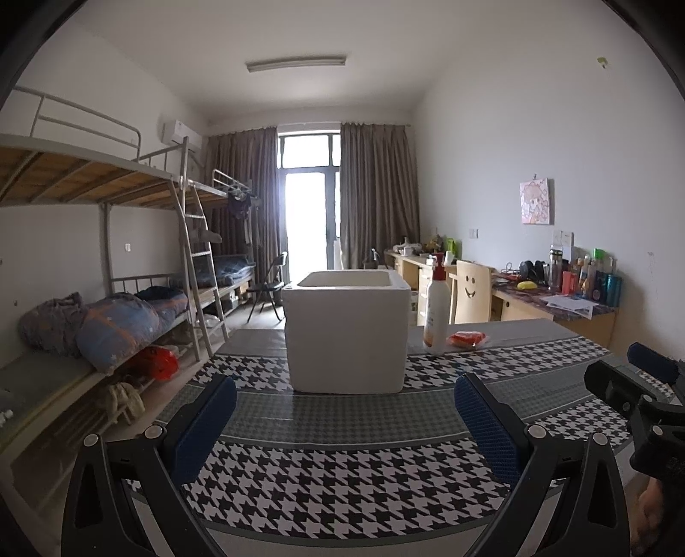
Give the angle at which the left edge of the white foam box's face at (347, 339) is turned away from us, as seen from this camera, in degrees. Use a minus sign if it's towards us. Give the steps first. Normal (right, down, forward): x=-0.06, y=0.18, z=-0.98
Result: 3
